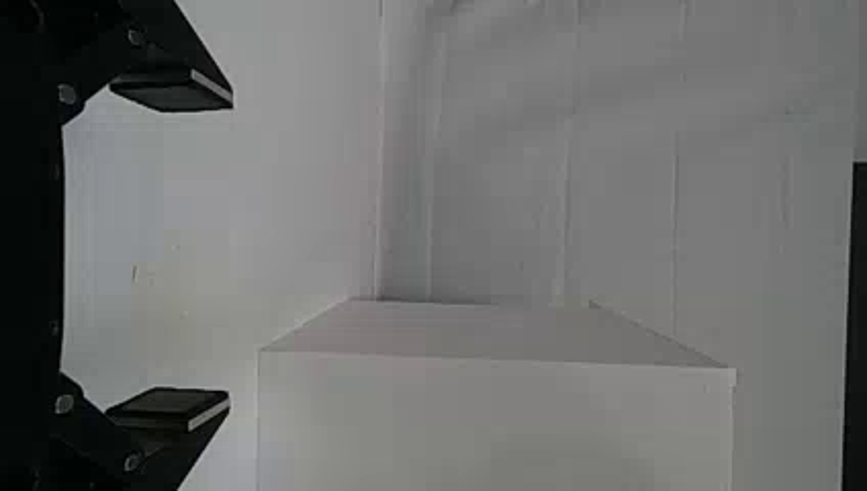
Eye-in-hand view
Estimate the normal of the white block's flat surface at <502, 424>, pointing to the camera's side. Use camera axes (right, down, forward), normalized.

[-0.04, 0.01, -1.00]

